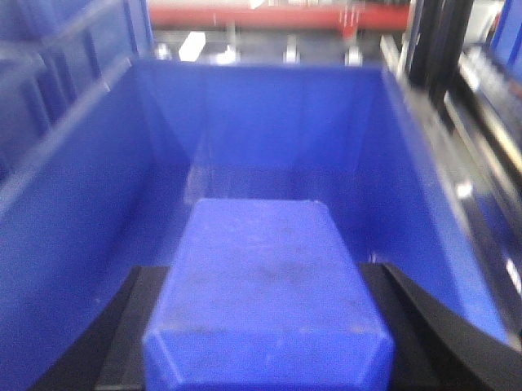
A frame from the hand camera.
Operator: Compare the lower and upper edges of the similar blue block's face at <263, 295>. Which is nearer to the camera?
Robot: The lower edge.
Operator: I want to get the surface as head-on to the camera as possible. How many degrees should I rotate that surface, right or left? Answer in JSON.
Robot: {"turn": "left", "degrees": 2}
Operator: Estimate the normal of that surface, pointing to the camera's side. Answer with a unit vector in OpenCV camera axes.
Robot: x=0.02, y=-0.92, z=-0.40
